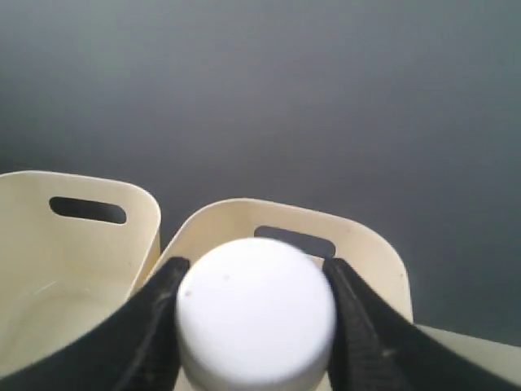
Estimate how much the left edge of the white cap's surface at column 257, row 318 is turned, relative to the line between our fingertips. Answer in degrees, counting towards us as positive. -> 3
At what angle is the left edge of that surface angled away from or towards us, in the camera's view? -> 5 degrees towards us
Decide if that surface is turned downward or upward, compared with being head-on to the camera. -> upward
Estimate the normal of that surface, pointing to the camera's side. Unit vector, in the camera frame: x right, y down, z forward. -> (0.08, -0.69, -0.72)
